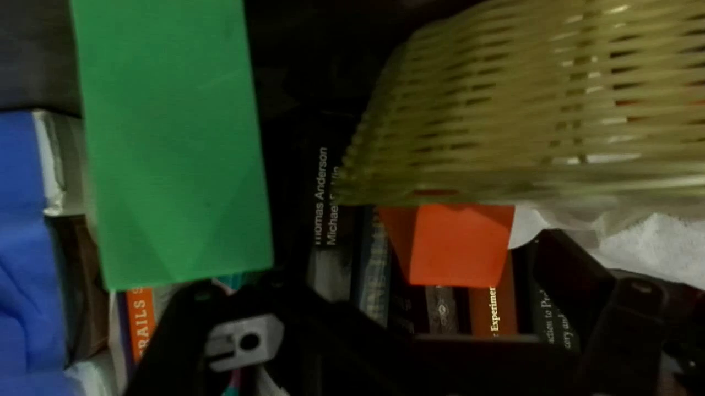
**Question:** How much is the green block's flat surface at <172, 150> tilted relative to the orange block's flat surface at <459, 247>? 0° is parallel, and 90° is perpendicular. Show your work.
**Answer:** Normal (right, down, forward): x=0.23, y=0.00, z=-0.97
Other normal: x=0.02, y=0.30, z=-0.96
Result: 21 deg

